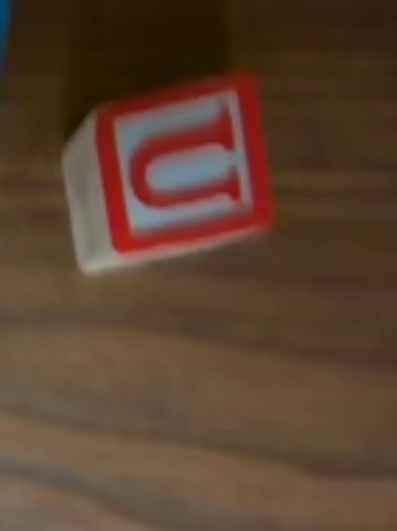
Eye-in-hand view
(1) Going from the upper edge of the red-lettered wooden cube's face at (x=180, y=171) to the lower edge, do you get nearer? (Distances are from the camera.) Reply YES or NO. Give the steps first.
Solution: Normal (right, down, forward): [0.31, -0.09, -0.95]
Result: YES
